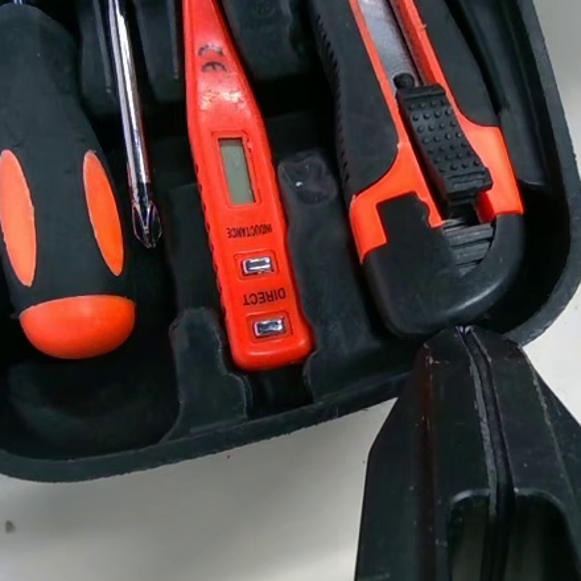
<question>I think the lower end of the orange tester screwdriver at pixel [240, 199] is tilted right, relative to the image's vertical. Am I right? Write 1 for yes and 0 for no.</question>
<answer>1</answer>
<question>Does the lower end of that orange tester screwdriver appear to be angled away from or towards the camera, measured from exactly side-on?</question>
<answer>Towards.</answer>
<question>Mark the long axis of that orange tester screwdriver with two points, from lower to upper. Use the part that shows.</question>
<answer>[275, 367] and [200, 0]</answer>
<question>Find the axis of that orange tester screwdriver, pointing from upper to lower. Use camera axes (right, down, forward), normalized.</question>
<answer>[0.19, 0.93, -0.32]</answer>
